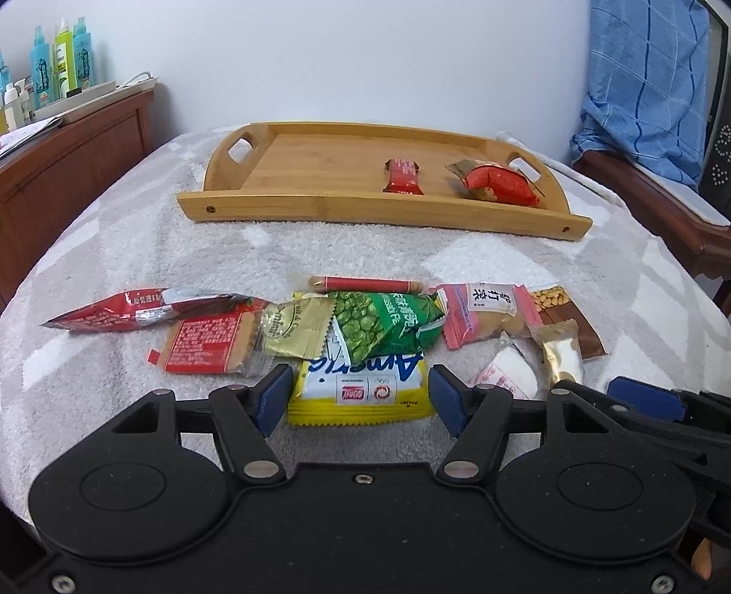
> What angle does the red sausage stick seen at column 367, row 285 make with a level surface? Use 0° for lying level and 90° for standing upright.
1 deg
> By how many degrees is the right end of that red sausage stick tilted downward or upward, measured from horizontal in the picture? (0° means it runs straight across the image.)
2 deg downward
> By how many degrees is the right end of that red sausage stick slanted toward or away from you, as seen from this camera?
3 deg away from me
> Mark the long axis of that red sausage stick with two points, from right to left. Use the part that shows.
column 427, row 287 and column 307, row 283
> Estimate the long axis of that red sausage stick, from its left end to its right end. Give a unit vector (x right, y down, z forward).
[1.00, 0.03, 0.05]
